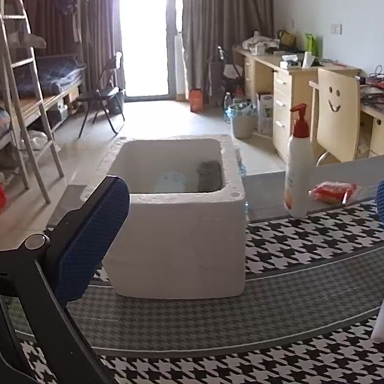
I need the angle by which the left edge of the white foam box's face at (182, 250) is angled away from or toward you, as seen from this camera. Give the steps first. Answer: Normal (right, down, forward): x=-0.02, y=0.55, z=-0.84
Result: Away by 3°
